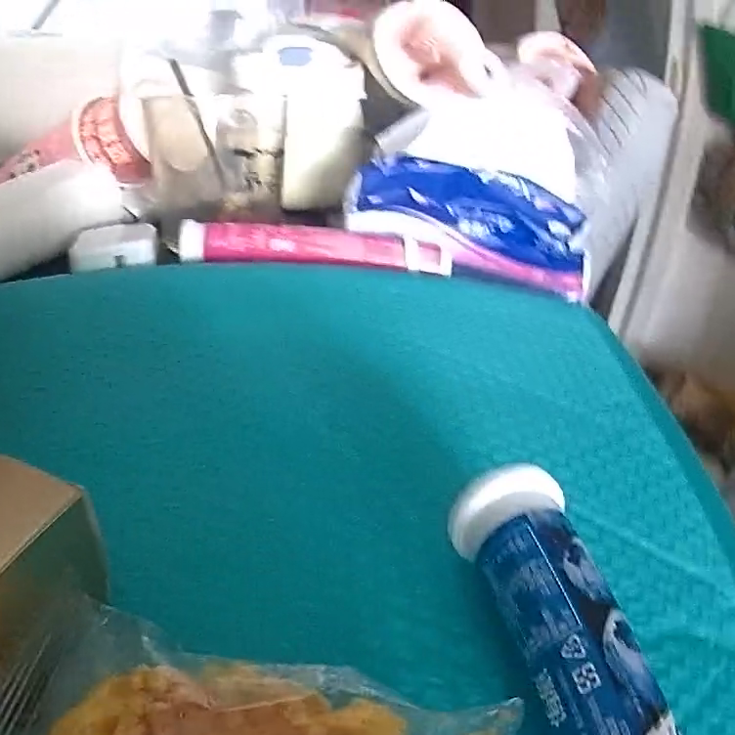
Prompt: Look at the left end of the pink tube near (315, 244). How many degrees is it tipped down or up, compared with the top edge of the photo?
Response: Up by 4 degrees

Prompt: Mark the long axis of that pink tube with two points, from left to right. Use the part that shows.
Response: (178, 242) and (451, 261)

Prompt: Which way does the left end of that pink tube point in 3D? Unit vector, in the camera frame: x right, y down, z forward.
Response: [-0.99, -0.08, -0.09]

